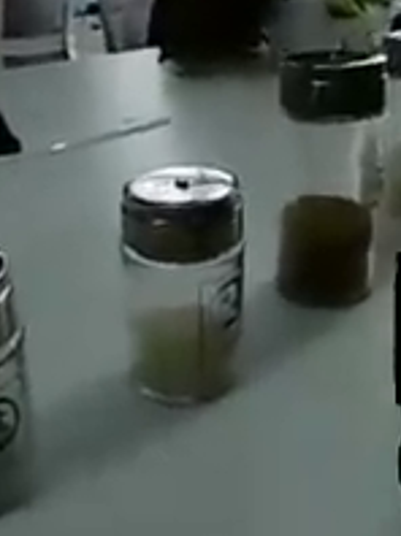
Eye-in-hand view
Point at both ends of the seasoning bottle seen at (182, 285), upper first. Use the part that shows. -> (179, 166) and (183, 402)
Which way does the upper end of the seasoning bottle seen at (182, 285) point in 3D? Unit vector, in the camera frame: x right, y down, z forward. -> (-0.02, -0.92, -0.40)
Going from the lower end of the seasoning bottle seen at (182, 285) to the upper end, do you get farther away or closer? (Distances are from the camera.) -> closer
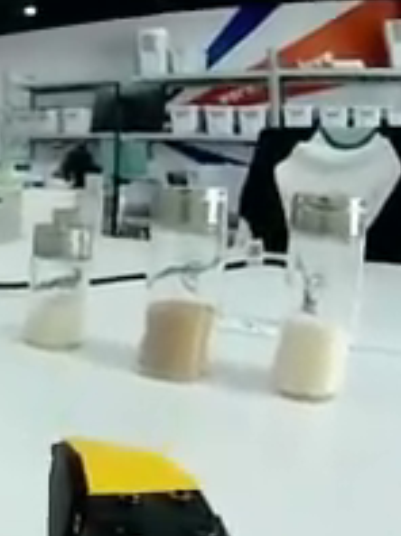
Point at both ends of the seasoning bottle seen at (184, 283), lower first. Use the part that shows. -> (169, 379) and (192, 186)
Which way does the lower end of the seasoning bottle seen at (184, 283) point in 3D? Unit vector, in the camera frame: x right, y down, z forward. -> (-0.09, 0.99, 0.09)
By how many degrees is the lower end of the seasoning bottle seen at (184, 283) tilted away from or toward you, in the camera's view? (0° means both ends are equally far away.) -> 7° away
